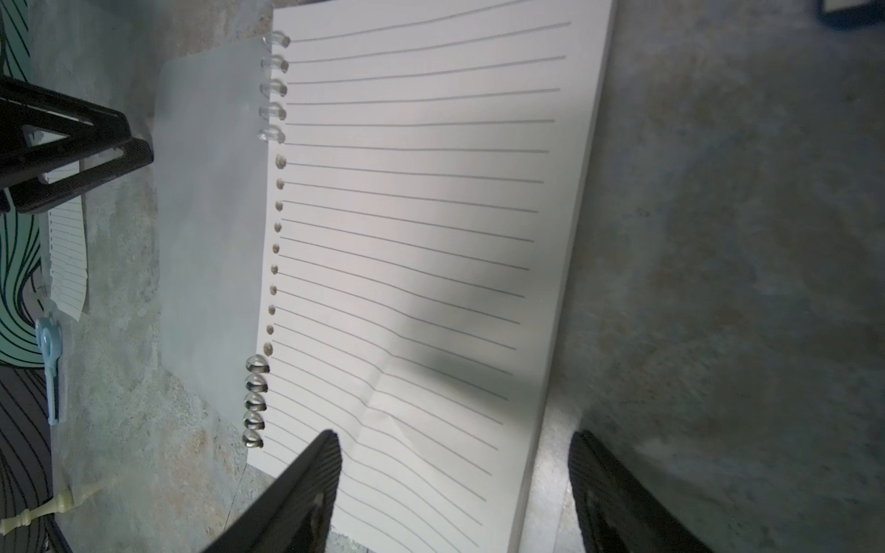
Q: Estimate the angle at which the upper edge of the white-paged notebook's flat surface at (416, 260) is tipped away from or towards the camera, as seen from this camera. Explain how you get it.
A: Normal (right, down, forward): [-0.49, 0.07, -0.87]
Result: Towards by 2 deg
